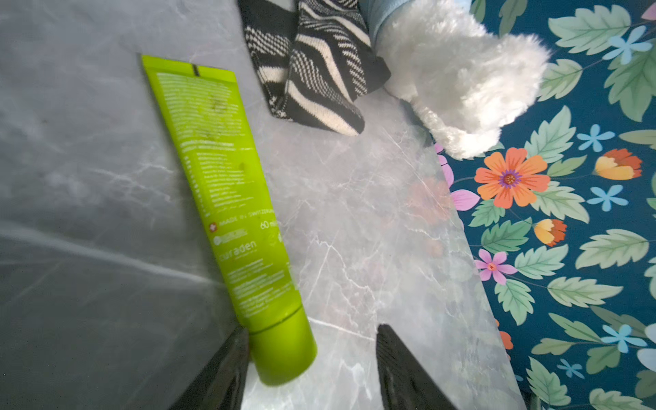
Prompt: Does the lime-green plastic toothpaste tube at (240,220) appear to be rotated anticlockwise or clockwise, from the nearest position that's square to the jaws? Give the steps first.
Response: Ends: upper (181,50); lower (295,378)
Axis, lower to upper (right, down, forward): [-0.39, -0.91, 0.12]
Fingers: [-0.04, -0.45, 0.89]
Result: anticlockwise

